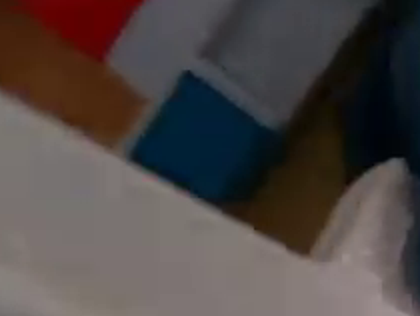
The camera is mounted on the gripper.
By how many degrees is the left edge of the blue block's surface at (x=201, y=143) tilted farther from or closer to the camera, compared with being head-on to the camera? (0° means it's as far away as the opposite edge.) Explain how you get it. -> Normal (right, down, forward): x=0.04, y=-0.04, z=-1.00
Result: closer by 2 deg
